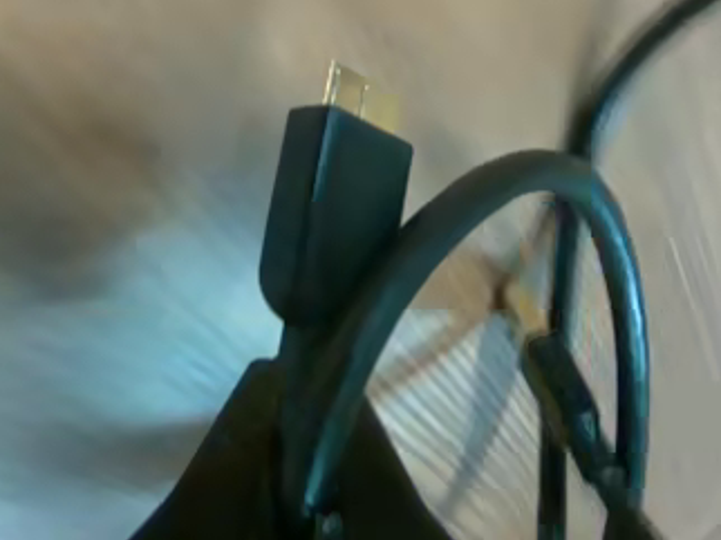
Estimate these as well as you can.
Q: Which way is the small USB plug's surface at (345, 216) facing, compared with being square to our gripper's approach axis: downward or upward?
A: Up.
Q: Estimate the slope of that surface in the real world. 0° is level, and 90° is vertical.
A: 14°.
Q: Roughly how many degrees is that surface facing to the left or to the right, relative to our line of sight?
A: Right by 43°.
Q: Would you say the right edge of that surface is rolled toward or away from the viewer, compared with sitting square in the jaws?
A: Away.
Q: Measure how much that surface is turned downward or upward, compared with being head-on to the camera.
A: Down by 12°.
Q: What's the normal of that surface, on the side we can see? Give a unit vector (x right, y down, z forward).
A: (0.69, 0.20, -0.69)
